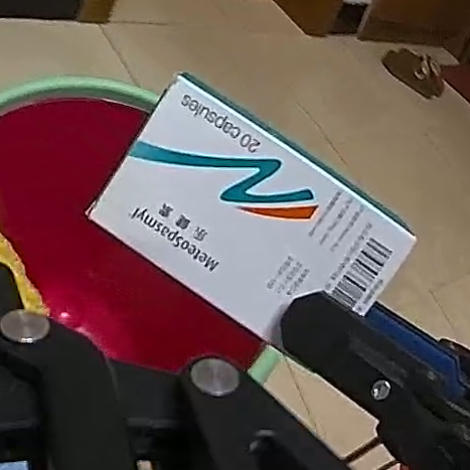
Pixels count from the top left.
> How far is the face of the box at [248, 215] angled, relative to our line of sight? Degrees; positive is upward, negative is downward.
-14
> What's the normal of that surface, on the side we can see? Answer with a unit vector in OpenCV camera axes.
(0.00, 0.26, -0.96)
